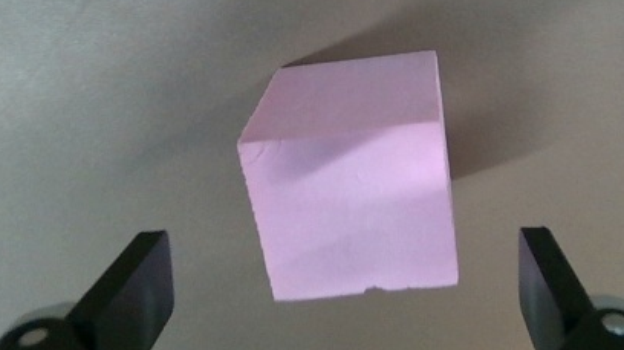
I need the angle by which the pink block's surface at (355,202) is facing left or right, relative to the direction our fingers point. 3 deg left
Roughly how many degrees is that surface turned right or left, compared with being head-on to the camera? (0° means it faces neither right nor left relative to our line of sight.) 6 deg left
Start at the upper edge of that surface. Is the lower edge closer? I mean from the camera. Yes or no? no
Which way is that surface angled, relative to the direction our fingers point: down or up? down
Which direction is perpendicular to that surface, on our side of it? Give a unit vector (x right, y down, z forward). [-0.16, 0.52, -0.84]
